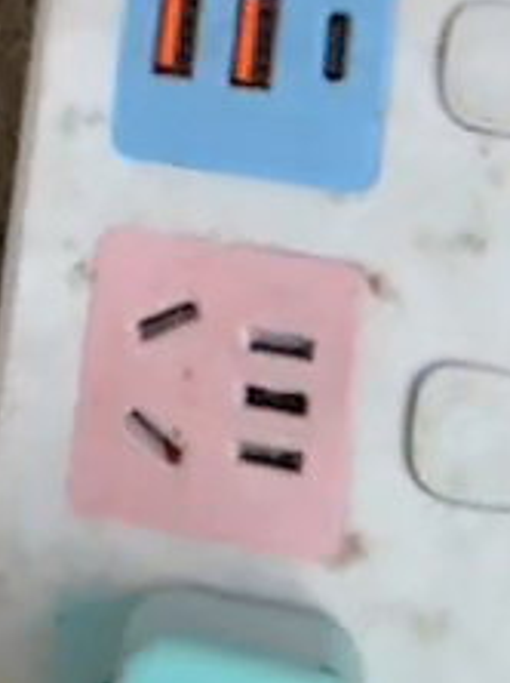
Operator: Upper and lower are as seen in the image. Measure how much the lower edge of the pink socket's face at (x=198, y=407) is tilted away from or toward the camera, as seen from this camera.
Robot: 3° away
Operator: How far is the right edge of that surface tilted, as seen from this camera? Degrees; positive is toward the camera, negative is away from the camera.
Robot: 4
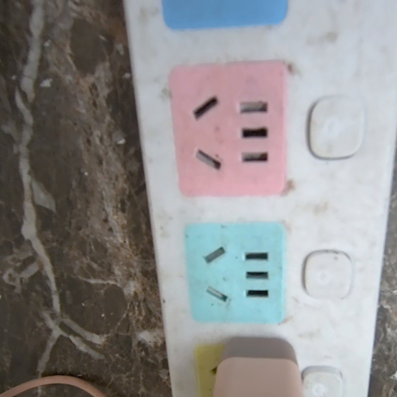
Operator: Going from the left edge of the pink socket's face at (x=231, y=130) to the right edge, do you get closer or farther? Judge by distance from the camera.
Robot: closer
